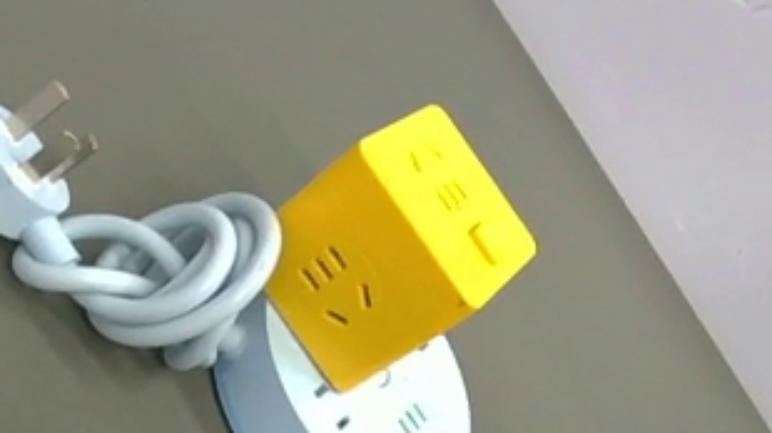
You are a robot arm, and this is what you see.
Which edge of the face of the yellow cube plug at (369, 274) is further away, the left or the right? The left edge.
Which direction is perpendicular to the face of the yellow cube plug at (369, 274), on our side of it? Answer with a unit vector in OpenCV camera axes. x=-0.43, y=0.26, z=-0.86
